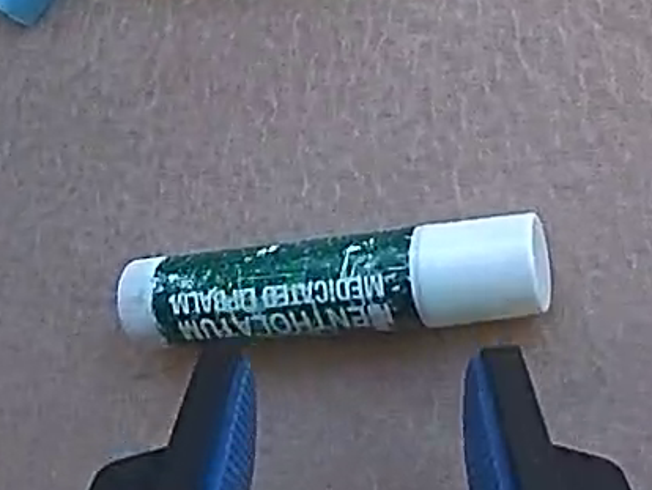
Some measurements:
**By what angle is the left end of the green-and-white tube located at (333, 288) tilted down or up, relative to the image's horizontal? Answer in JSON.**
{"direction": "down", "degrees": 6}

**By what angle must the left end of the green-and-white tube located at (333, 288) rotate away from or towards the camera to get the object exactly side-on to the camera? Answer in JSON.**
{"turn": "towards", "degrees": 24}

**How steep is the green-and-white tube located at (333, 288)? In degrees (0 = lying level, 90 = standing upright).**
1°

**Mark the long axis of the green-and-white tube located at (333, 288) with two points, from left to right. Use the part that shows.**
(117, 307) and (550, 264)

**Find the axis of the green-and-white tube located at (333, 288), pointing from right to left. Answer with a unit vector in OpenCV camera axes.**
(-0.91, 0.11, 0.39)

